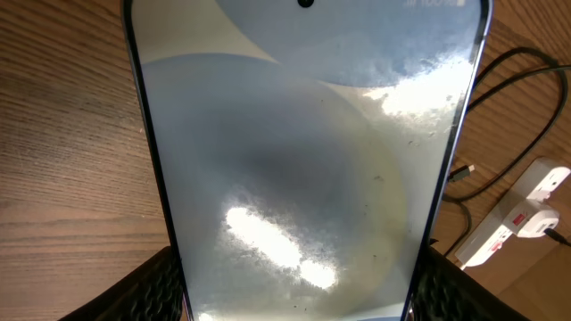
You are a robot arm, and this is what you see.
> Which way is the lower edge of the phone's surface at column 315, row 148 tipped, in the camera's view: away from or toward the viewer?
away
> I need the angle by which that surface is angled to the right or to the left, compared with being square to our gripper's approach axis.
1° right
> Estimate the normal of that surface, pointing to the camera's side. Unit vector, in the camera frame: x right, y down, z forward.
[0.01, 0.39, -0.92]
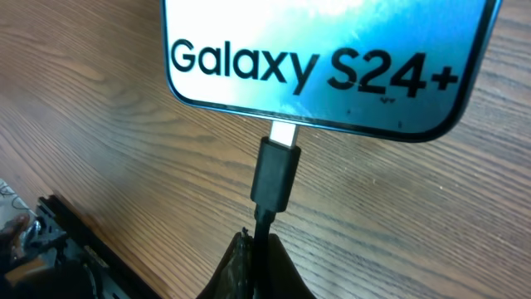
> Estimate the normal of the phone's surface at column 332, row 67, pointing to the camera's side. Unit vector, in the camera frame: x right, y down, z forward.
[-0.34, 0.31, -0.89]
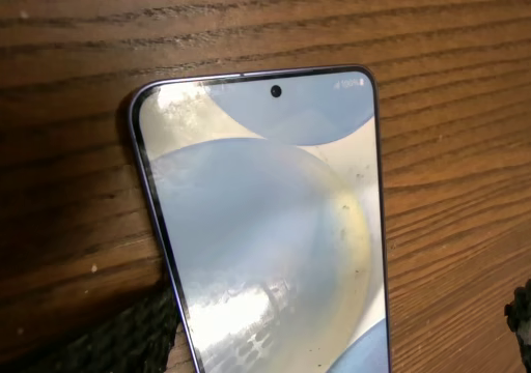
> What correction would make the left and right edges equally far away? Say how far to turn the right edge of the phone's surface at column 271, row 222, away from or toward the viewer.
turn it 25° toward the viewer
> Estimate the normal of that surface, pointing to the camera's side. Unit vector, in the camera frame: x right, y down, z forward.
[0.38, 0.21, -0.90]
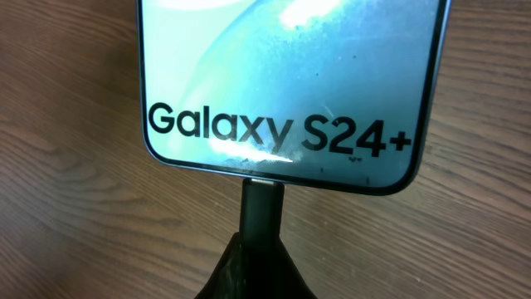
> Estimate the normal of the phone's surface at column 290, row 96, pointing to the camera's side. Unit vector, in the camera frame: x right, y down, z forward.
[-0.23, 0.19, -0.95]
